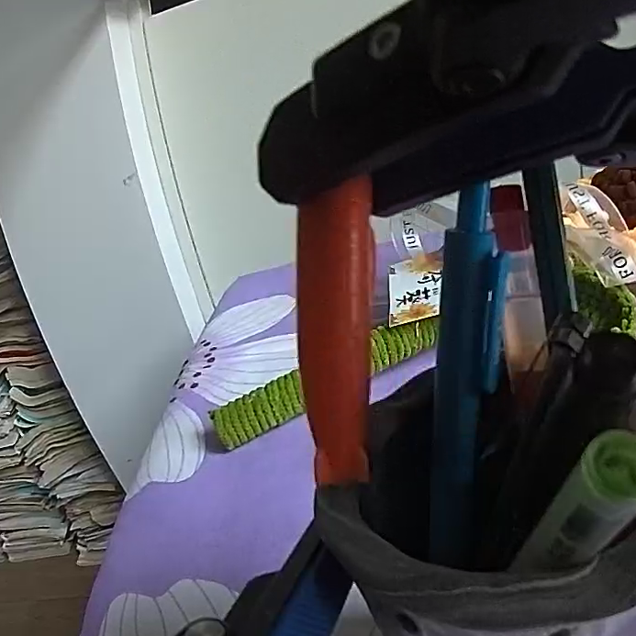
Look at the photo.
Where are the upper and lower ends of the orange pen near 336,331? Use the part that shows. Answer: 336,175 and 345,487
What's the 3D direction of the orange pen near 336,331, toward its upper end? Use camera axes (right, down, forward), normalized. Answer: x=-0.04, y=-0.98, z=-0.21
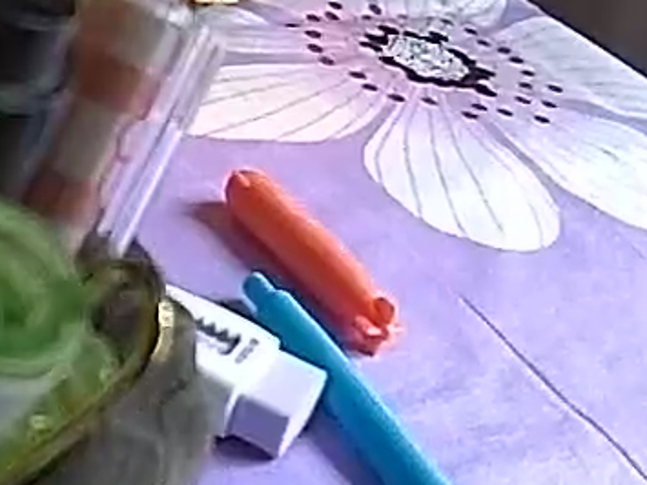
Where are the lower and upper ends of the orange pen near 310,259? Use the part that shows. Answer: 388,344 and 229,177
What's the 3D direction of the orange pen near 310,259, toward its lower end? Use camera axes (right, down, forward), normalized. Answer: x=0.57, y=0.54, z=-0.62
